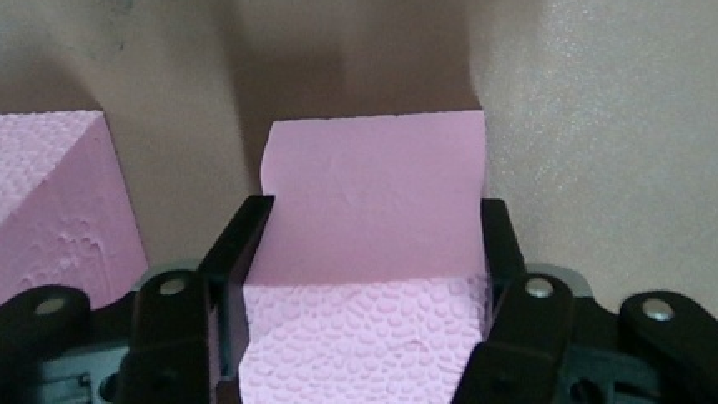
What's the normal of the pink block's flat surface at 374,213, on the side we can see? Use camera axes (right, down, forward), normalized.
x=-0.13, y=-0.74, z=-0.66
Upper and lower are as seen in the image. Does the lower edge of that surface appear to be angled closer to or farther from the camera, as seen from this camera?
closer
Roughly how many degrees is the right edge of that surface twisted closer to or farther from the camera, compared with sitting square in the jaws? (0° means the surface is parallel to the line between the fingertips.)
closer by 4 deg
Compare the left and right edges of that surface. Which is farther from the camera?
left
